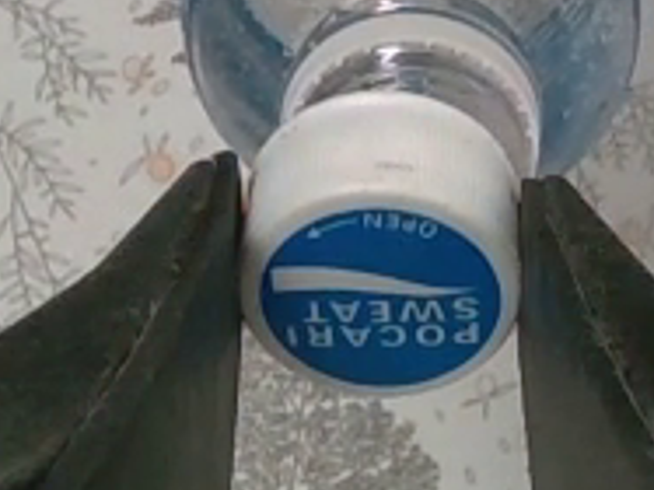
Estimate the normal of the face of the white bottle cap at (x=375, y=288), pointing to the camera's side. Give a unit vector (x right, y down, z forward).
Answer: [-0.02, 0.54, -0.84]
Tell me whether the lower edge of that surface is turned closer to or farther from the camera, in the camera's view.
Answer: farther
